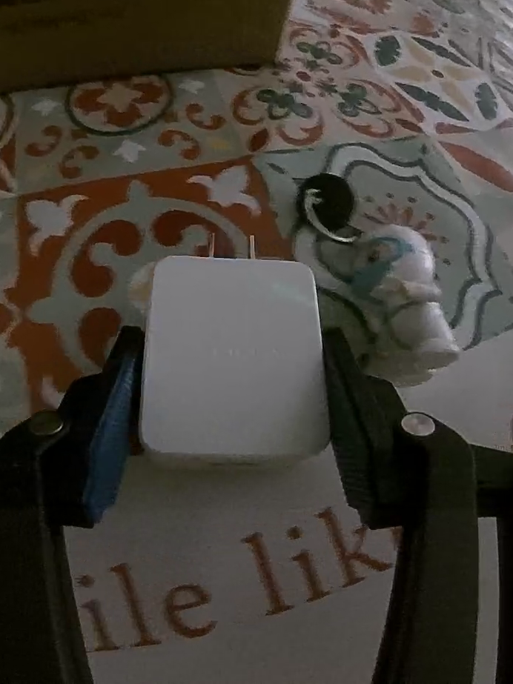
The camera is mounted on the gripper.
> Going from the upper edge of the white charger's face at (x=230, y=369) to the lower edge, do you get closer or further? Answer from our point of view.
closer
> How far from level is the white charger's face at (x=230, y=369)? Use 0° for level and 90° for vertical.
1 degree
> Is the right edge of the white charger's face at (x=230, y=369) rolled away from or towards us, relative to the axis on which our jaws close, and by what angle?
away from us by 4 degrees
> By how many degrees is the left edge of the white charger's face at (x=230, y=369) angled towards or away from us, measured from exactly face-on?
towards us by 5 degrees
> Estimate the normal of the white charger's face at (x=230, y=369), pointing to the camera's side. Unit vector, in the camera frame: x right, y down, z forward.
(0.14, -0.35, -0.93)
